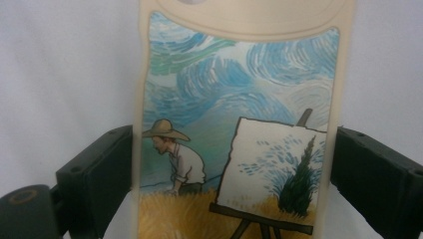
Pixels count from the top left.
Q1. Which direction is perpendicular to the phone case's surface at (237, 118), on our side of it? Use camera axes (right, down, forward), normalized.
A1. (0.03, 0.05, -1.00)

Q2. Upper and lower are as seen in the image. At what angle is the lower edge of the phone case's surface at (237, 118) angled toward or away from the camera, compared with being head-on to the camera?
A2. Away by 3 degrees.

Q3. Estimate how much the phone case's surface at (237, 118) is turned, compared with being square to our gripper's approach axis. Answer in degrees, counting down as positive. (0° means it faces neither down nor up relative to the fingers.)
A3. -14

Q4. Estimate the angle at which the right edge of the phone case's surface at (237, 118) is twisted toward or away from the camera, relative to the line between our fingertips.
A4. Away by 1 degree.

